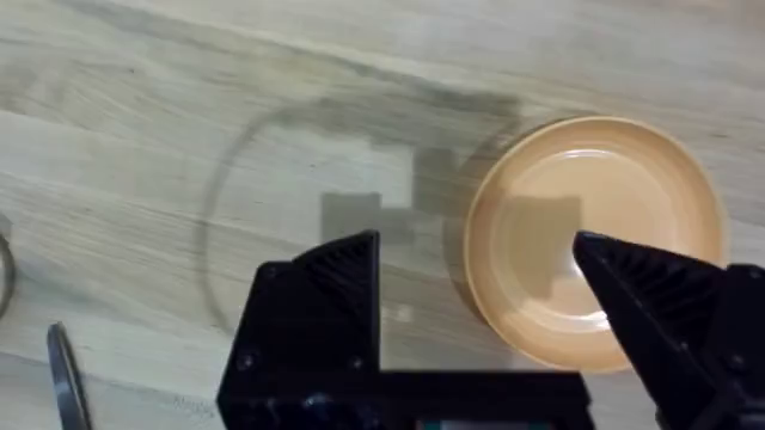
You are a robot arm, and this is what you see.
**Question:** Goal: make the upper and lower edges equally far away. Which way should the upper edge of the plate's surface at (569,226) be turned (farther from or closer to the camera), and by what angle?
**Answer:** Turn it 4 degrees farther from the camera.

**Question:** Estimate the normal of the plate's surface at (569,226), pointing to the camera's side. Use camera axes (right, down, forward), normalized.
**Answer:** x=-0.04, y=0.04, z=-1.00

